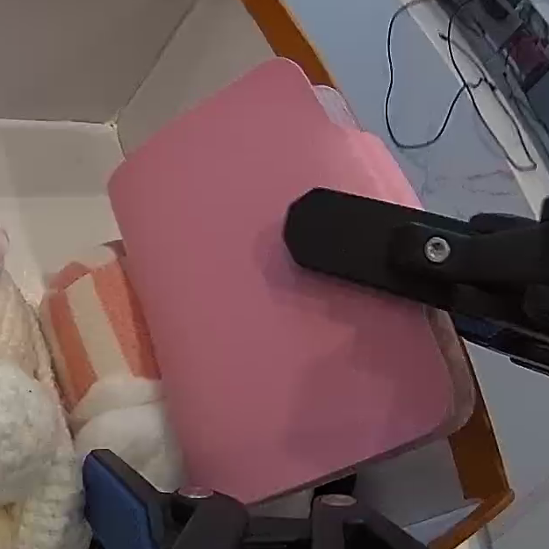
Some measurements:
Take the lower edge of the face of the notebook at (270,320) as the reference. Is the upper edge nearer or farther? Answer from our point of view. Farther
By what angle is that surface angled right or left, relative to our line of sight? Left by 23 deg
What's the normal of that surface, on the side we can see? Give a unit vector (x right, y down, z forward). x=-0.39, y=-0.23, z=-0.89
